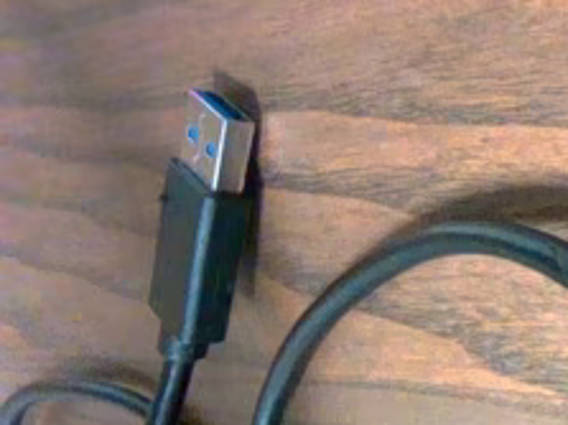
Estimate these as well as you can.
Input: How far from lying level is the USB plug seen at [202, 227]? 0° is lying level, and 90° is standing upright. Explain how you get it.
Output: Ends: upper [223, 95]; lower [181, 358]
Axis, lower to upper (right, down, forward): [0.19, -0.88, -0.43]
Up: [-0.87, 0.17, -0.47]
Result: 7°
